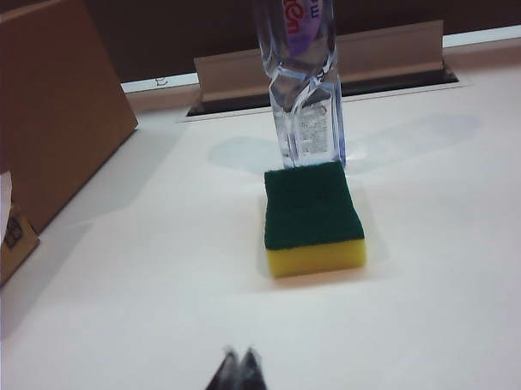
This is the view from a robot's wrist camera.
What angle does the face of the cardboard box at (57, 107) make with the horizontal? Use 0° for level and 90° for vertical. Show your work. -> Normal (right, down, forward): [0.96, -0.06, -0.27]
Up: [-0.20, -0.81, -0.55]
Result: 90°
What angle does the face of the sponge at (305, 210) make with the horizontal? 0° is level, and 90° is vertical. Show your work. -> Normal (right, down, forward): [-0.19, -0.80, -0.57]
Up: [-0.20, -0.81, -0.55]
Result: 1°
